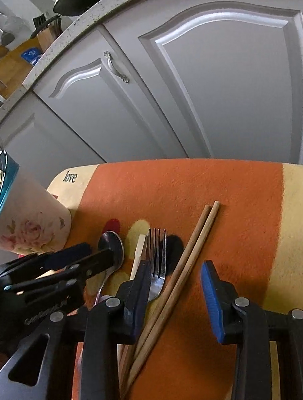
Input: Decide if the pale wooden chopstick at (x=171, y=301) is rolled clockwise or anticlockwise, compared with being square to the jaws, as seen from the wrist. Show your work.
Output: Ends: upper (x=217, y=201); lower (x=118, y=395)
Axis, lower to upper (right, down, forward): x=0.46, y=-0.85, z=0.26
Fingers: x=0.10, y=-0.16, z=0.98
Result: Clockwise.
